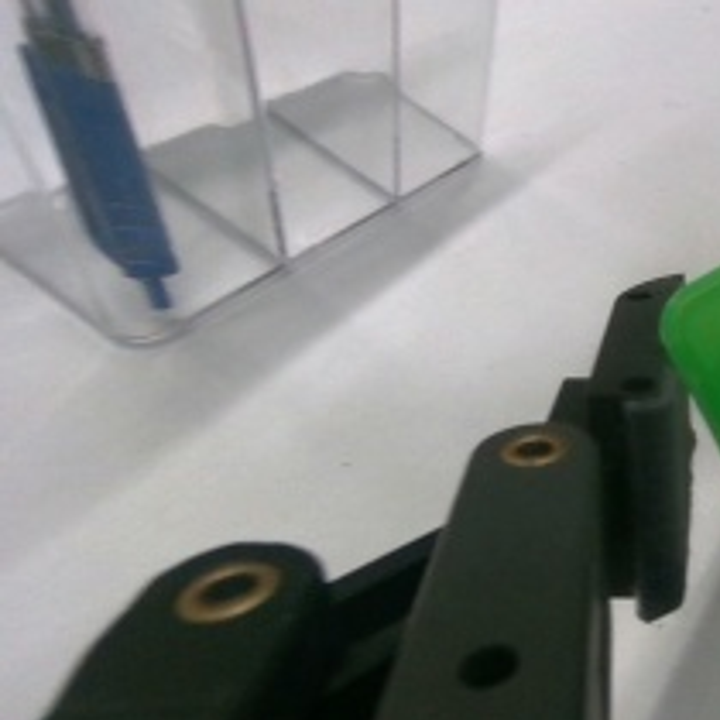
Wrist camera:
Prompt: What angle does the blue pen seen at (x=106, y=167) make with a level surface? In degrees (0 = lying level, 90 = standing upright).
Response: 85°.

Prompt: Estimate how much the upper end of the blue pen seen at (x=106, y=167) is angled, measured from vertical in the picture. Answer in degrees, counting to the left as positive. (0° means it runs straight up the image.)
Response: 21

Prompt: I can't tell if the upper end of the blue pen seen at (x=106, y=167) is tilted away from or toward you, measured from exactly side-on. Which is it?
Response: Toward.

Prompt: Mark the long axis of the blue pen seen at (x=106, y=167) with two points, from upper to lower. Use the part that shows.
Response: (x=40, y=0) and (x=159, y=310)

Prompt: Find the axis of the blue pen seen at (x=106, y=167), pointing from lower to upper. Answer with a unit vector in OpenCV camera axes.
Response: (0.00, -0.55, -0.83)

